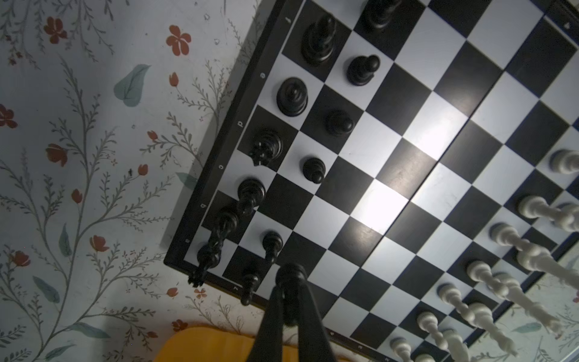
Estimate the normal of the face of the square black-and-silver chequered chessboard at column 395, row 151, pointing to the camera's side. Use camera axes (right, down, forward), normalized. x=0.01, y=0.28, z=-0.96
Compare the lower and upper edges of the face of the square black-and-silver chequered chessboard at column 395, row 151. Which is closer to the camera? Upper.
